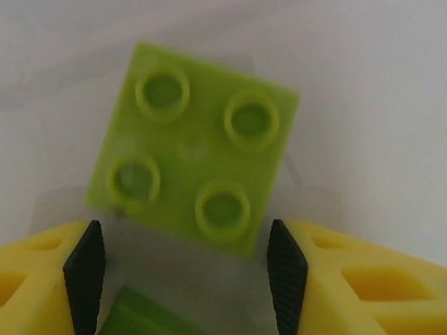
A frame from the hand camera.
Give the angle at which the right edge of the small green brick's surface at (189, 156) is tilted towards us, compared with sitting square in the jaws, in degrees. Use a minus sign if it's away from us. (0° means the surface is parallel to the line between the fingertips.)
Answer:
2
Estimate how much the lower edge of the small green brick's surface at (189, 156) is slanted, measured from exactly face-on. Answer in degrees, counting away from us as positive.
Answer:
7
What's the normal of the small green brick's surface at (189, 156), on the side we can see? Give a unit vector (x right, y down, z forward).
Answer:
[0.05, 0.14, -0.99]
